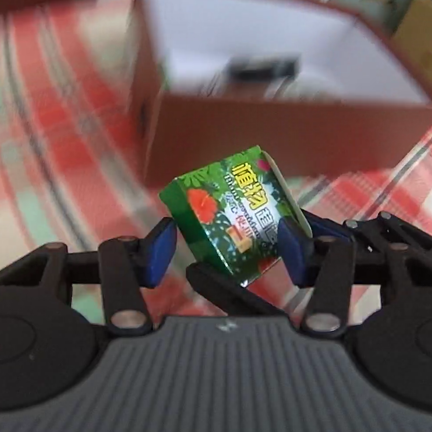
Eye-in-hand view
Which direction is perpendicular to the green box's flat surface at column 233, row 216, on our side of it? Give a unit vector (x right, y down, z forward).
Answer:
(0.36, -0.03, -0.93)
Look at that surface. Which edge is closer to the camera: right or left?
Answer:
Left.
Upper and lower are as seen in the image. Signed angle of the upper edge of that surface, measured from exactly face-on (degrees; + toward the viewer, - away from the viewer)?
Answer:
-2
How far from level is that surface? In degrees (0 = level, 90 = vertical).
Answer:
26°.
